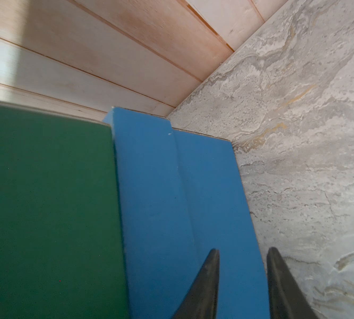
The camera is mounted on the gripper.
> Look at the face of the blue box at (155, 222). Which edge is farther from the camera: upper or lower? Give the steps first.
Normal (right, down, forward): [0.57, -0.36, -0.74]
Result: upper
